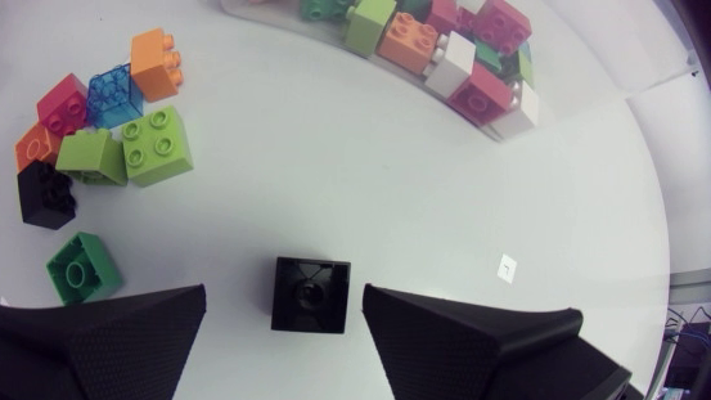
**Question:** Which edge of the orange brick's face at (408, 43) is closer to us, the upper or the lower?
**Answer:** Upper.

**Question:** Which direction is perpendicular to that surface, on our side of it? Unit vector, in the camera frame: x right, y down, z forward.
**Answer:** (-0.40, 0.89, -0.22)

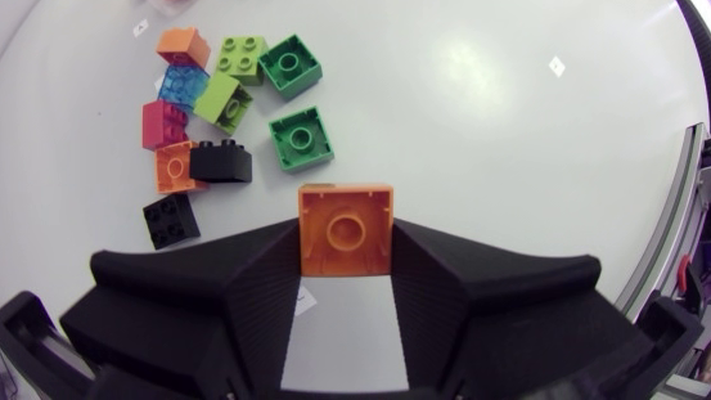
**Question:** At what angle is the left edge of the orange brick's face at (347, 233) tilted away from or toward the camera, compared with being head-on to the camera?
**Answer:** Toward by 2°.

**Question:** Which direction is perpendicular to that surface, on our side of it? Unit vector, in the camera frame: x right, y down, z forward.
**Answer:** (0.05, 0.15, -0.99)

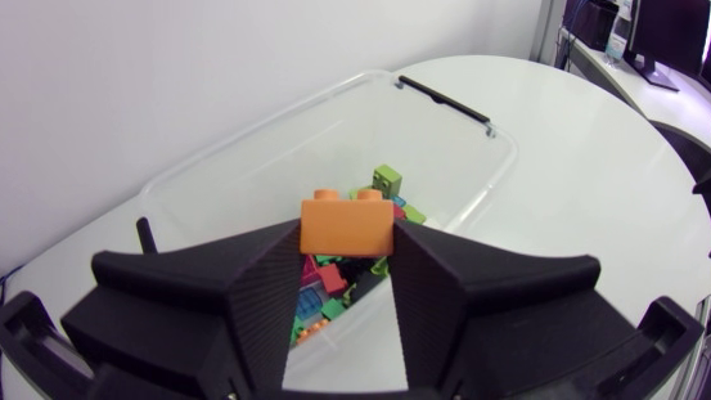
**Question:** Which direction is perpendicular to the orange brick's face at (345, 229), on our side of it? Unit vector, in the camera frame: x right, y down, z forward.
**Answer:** (0.01, -0.07, -1.00)

